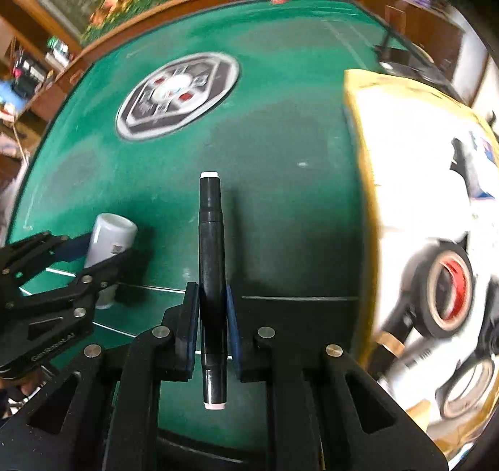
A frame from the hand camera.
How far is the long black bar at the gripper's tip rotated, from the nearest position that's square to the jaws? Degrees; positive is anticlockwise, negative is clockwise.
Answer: 1
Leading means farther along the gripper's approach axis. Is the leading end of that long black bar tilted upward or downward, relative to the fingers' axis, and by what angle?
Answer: up by 58 deg
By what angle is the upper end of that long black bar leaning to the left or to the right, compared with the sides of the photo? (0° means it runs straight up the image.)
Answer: left by 1 deg
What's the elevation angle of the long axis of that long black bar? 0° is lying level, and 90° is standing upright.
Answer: 0 deg
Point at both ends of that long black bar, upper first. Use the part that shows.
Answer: <210, 172> and <214, 409>
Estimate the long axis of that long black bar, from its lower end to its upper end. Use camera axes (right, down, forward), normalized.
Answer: x=-0.07, y=-0.95, z=0.30
